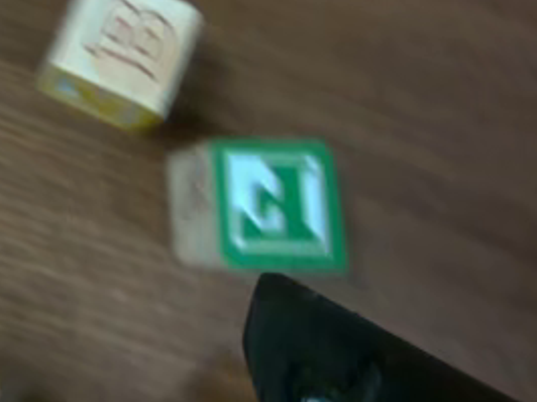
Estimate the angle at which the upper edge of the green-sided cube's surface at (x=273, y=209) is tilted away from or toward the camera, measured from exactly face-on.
5 deg away from the camera
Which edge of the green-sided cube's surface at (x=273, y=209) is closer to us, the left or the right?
the left edge
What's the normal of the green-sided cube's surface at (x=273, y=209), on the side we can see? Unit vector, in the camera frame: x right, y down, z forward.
x=0.39, y=-0.08, z=-0.92
